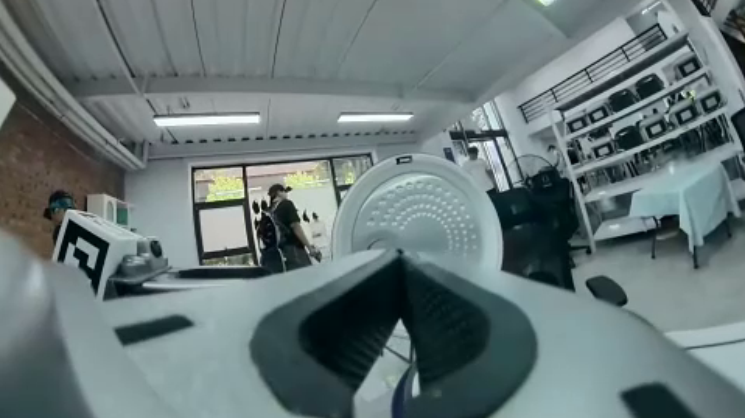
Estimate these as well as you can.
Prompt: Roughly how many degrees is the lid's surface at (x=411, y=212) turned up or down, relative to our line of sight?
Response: Down by 1°.

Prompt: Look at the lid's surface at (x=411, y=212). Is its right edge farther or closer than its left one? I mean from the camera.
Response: Farther.

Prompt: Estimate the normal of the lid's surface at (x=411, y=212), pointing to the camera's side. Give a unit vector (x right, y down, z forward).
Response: x=0.24, y=0.02, z=-0.97

